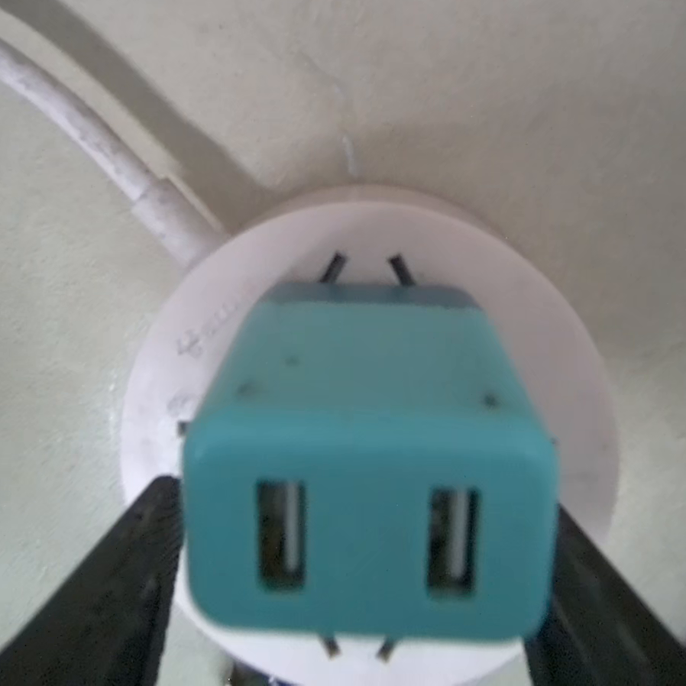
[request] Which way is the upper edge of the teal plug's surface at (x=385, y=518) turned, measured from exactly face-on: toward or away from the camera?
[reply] toward the camera
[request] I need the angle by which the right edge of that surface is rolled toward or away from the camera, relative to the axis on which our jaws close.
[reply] 3° toward the camera
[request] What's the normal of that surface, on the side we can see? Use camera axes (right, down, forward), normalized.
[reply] [-0.04, 0.37, -0.93]
